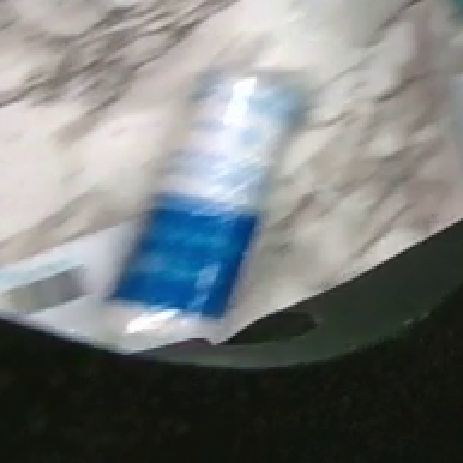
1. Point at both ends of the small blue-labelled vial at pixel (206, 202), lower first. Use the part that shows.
(156, 352) and (253, 63)
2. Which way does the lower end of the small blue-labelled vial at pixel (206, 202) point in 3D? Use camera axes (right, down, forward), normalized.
[-0.23, 0.96, -0.13]
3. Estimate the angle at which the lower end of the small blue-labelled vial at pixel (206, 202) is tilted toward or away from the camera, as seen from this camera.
9° toward the camera
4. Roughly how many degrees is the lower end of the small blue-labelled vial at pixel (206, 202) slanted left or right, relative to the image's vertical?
19° left
